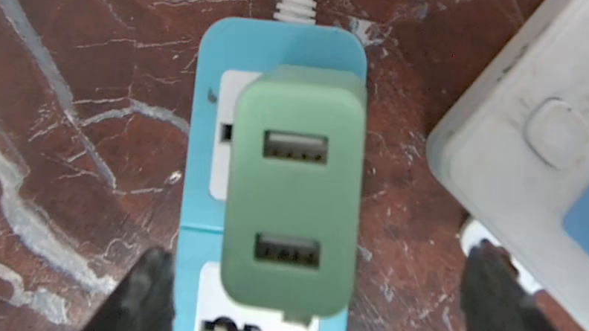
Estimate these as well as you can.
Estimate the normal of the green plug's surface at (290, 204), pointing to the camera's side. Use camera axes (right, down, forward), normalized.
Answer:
(-0.11, 0.21, -0.97)
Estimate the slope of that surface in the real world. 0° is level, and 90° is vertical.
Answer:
1°
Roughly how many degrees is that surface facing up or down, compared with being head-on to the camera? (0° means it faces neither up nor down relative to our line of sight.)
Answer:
down by 16°
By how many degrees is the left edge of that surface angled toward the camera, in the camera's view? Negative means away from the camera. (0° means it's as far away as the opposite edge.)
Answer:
-7
